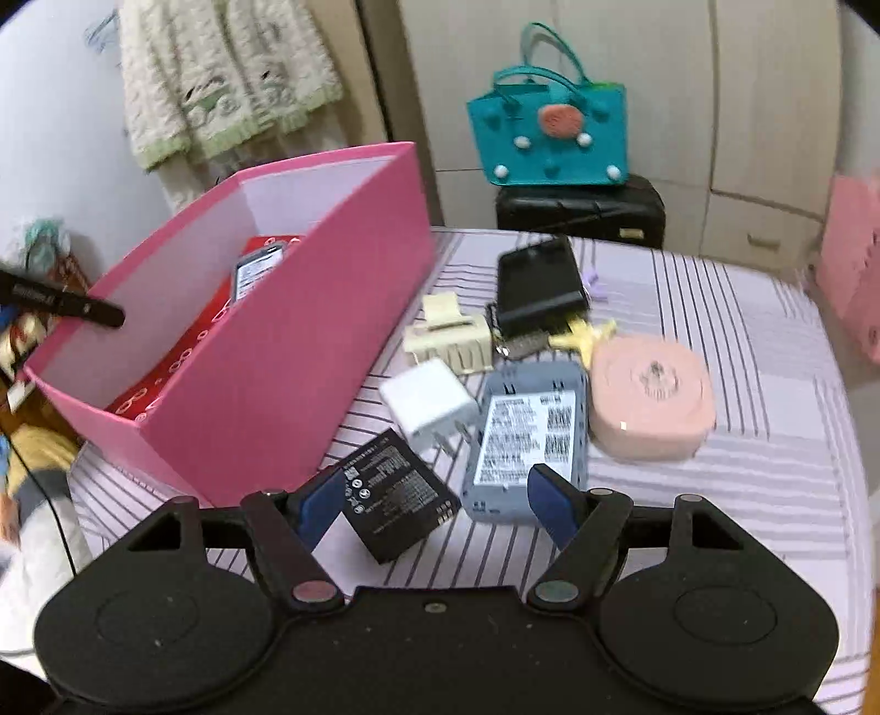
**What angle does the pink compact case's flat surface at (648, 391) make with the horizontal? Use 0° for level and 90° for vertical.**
2°

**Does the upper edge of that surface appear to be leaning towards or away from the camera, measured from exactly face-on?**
Away

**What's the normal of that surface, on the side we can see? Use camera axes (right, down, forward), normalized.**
[-0.17, -0.69, -0.70]

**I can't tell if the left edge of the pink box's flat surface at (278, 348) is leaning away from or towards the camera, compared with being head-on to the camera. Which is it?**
Towards

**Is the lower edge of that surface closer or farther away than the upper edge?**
Farther away

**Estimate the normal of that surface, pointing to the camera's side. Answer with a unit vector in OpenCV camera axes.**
[0.93, 0.13, -0.33]

